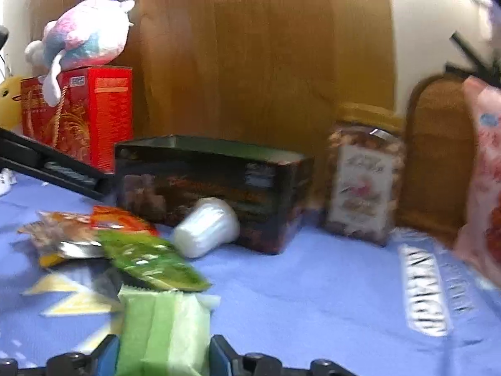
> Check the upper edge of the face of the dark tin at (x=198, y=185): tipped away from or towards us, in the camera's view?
towards us
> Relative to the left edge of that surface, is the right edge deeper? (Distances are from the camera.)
no
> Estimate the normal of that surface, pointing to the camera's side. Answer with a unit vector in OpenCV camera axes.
x=-0.40, y=0.18, z=-0.90
